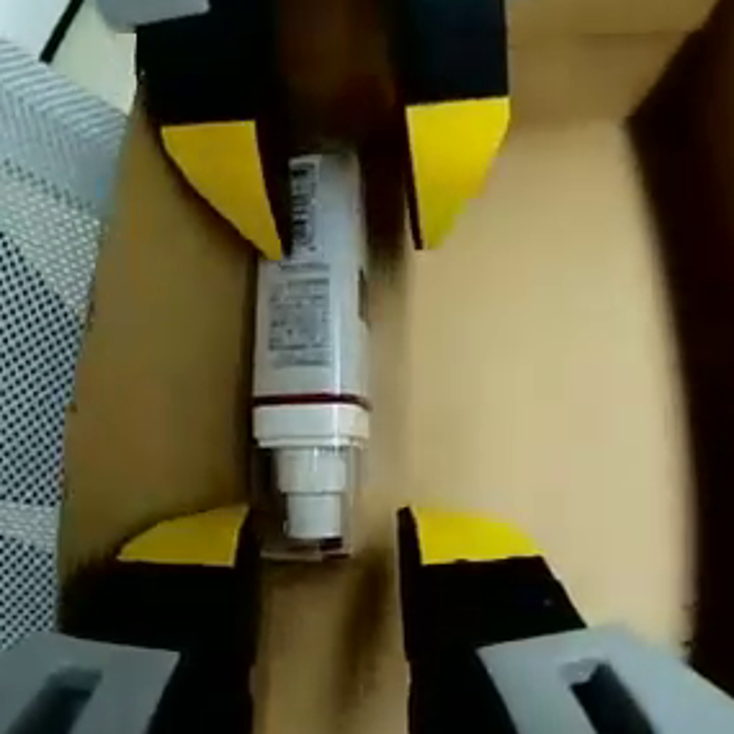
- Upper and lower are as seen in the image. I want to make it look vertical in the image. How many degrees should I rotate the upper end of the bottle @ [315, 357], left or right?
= turn it left by 3 deg
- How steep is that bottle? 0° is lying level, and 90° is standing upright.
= 5 deg
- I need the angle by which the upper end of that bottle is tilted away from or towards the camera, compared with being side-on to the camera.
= away by 11 deg
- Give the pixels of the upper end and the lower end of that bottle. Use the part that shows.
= [325, 154] and [307, 559]
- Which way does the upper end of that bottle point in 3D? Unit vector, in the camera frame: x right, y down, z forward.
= (0.02, -0.99, 0.16)
